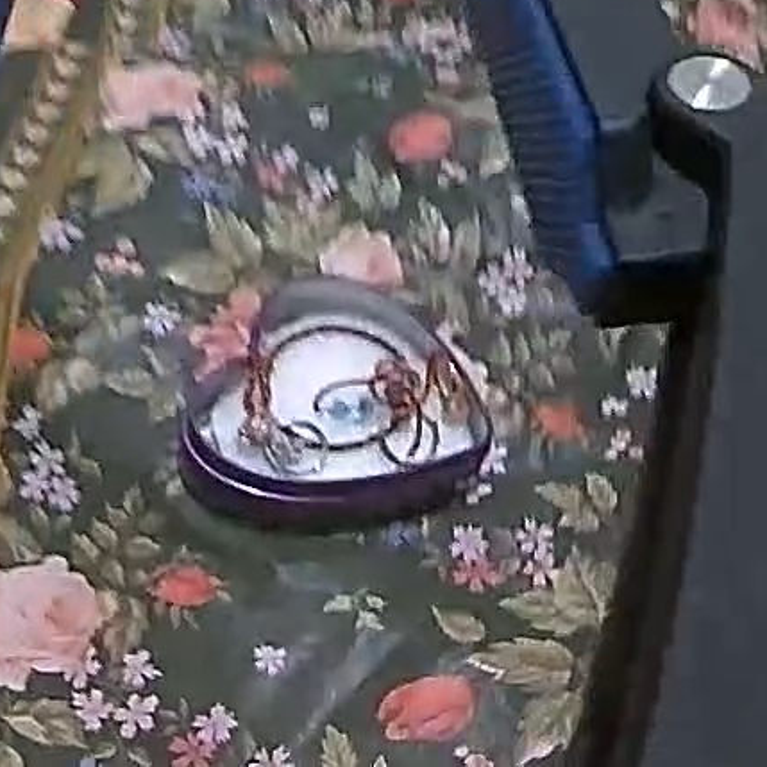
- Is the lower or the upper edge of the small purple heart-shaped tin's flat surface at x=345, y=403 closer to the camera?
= The lower edge
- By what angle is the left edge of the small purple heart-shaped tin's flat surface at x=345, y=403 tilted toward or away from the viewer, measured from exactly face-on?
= 6 degrees toward the viewer
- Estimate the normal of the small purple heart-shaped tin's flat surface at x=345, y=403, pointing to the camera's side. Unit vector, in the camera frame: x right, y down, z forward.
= [0.11, -0.50, -0.86]
